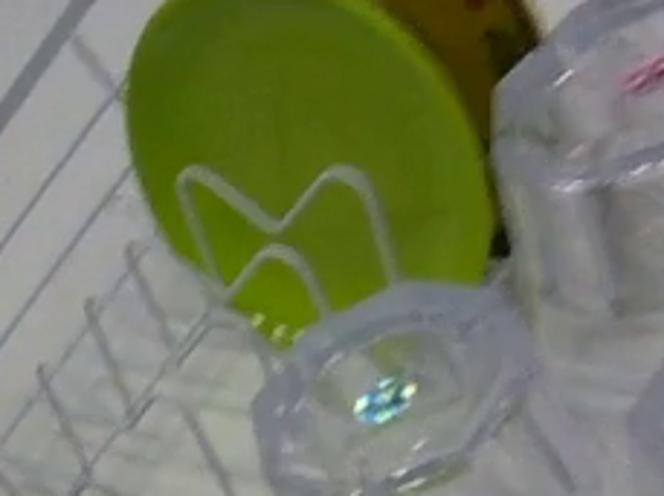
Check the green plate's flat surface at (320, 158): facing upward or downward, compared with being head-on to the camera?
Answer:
downward
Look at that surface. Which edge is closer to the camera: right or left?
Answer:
the right edge
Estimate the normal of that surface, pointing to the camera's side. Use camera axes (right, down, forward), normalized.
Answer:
[-0.63, 0.44, -0.65]
